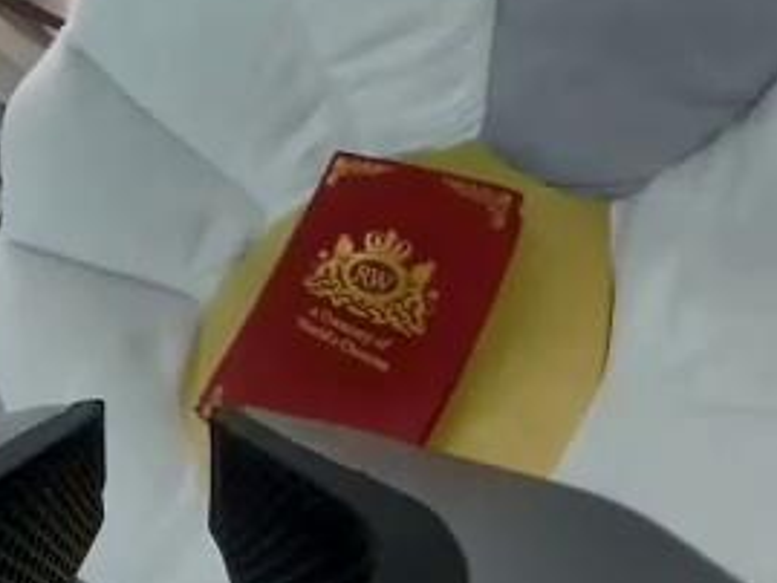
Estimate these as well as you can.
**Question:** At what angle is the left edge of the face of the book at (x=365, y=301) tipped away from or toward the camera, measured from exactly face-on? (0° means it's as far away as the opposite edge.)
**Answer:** 16° away.

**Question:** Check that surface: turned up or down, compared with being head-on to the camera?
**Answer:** Up.

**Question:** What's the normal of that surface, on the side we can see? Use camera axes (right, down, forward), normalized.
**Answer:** x=-0.23, y=-0.26, z=-0.94

